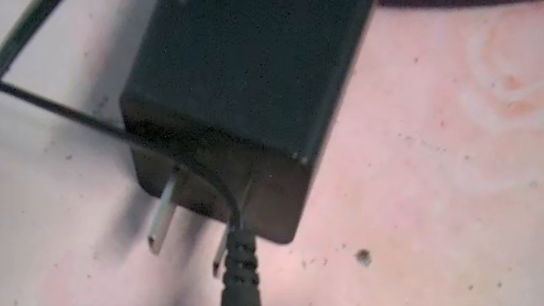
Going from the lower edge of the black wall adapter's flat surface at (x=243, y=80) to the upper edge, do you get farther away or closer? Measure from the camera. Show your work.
Normal (right, down, forward): [0.10, -0.54, -0.84]
Result: Farther away.
